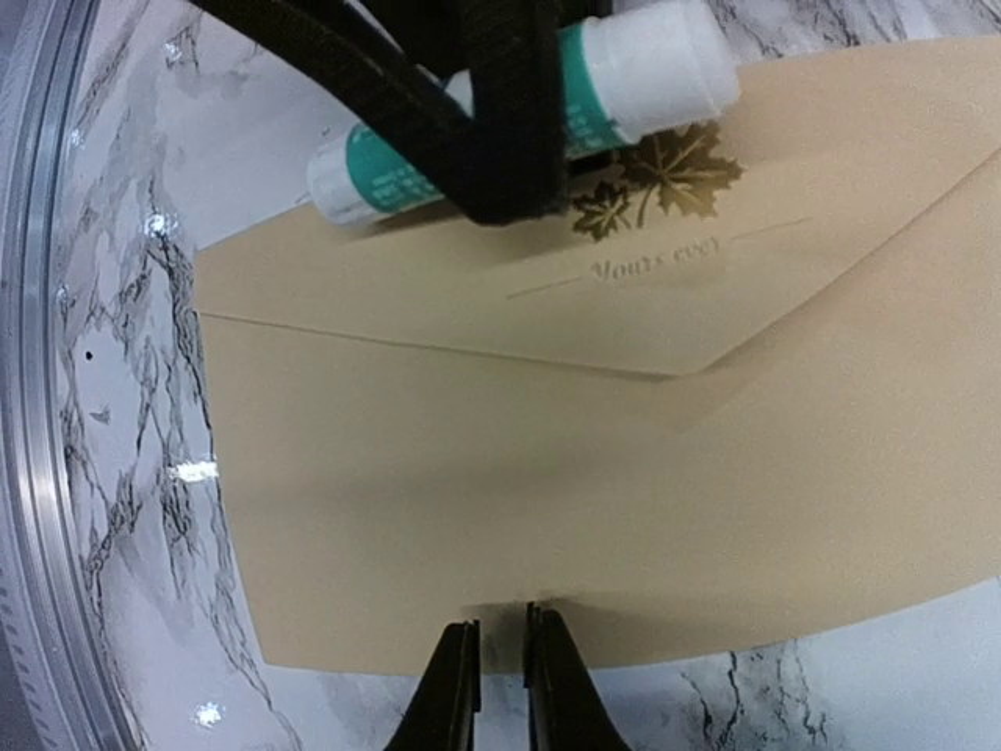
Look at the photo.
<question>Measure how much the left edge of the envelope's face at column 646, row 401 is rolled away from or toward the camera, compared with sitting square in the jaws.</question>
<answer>18° away</answer>
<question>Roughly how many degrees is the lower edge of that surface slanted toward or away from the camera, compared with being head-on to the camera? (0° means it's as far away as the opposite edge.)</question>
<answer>0°</answer>
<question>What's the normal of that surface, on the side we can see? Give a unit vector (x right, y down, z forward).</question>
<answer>(-0.29, -0.04, -0.96)</answer>
